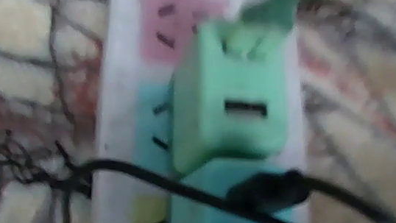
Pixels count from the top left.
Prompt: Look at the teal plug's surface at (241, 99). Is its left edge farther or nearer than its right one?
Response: Nearer.

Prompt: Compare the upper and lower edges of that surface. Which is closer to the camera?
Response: Lower.

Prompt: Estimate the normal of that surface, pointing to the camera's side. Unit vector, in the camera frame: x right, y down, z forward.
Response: x=0.22, y=-0.29, z=-0.93

